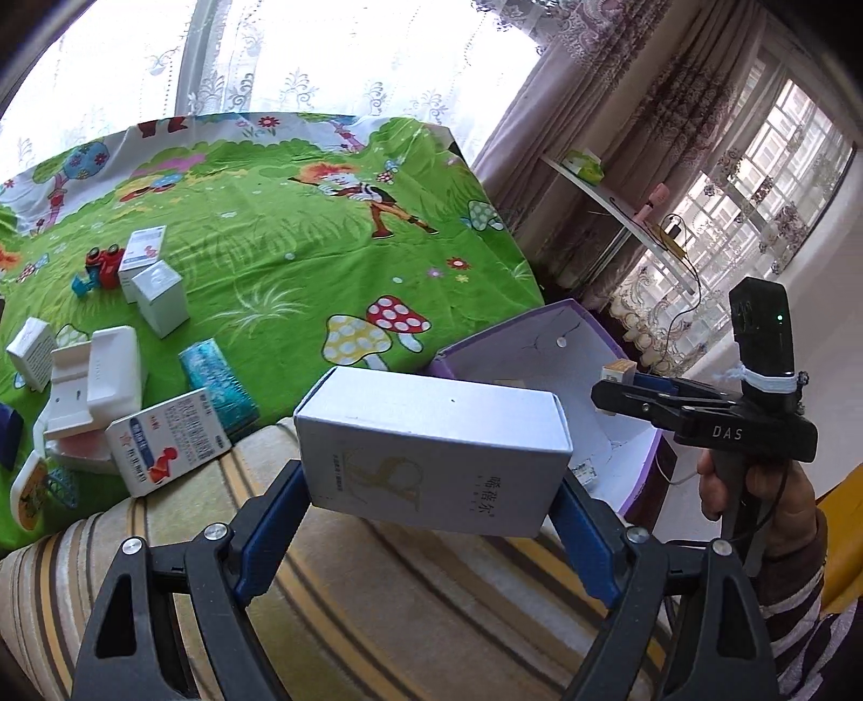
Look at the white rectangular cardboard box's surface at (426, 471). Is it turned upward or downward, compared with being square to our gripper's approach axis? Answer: Down.
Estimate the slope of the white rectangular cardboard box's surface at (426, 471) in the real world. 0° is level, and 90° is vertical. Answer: 67°.
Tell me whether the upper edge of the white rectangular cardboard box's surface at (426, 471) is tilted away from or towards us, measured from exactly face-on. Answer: Towards.
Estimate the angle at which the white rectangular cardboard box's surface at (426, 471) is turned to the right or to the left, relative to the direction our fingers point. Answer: 7° left.
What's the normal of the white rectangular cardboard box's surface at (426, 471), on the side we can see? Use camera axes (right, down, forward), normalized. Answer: (-0.09, 0.37, -0.93)
